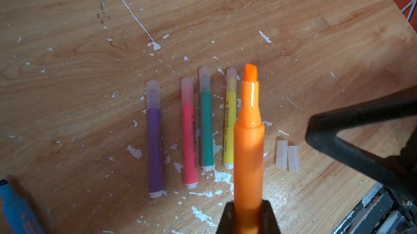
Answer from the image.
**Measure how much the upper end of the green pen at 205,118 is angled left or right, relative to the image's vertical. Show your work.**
Ends: upper 204,66; lower 207,171
Result: 2° left

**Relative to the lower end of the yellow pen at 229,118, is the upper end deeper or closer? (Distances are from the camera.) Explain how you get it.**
Ends: upper 232,67; lower 227,169
Axis, lower to upper (right, down, forward): (0.08, -0.97, 0.24)
Result: Deeper

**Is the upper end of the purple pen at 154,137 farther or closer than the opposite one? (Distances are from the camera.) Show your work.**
Ends: upper 152,80; lower 156,197
Axis, lower to upper (right, down, forward): (-0.11, -0.97, 0.23)
Result: Farther

